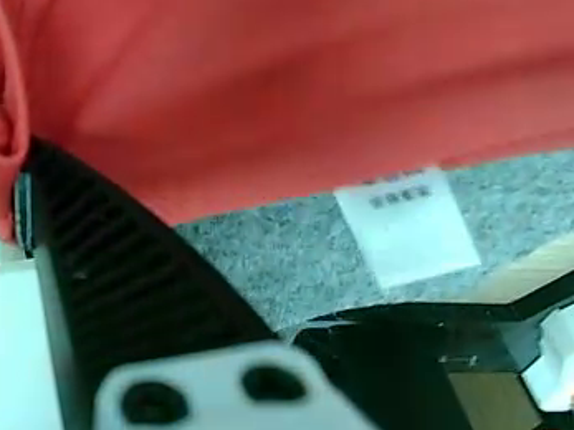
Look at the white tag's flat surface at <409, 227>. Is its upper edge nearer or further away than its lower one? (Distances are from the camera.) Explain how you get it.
Normal (right, down, forward): [0.32, 0.74, -0.59]
Result: nearer
